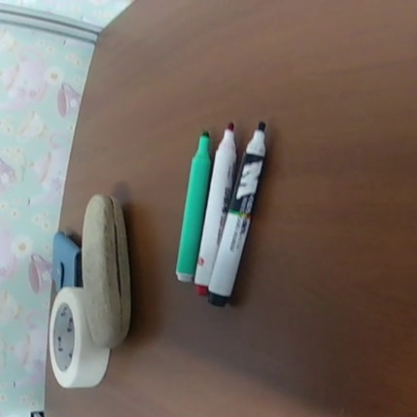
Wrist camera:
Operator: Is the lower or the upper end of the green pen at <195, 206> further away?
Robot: upper
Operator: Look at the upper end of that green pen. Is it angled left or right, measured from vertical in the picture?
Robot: right
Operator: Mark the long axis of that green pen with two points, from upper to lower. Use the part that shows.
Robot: <206, 131> and <184, 281>
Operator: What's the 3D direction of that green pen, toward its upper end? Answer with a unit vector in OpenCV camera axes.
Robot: (0.14, -0.98, 0.14)
